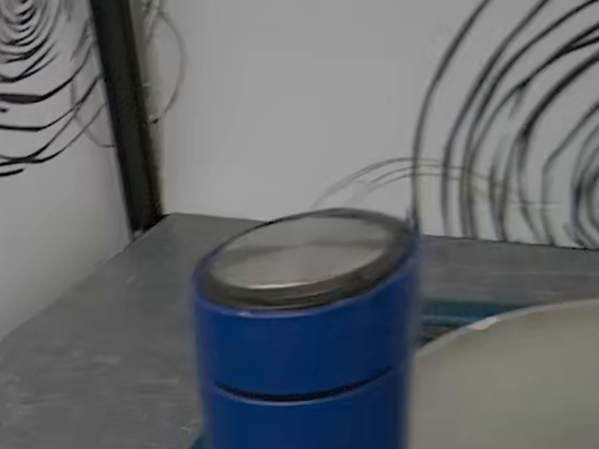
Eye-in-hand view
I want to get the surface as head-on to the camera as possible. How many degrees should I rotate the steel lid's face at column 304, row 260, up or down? turn it down by 64°
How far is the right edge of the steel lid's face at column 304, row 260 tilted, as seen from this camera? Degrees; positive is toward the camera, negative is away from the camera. 7
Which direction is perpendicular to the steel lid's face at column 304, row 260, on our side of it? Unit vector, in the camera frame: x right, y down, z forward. x=-0.06, y=-0.91, z=-0.40
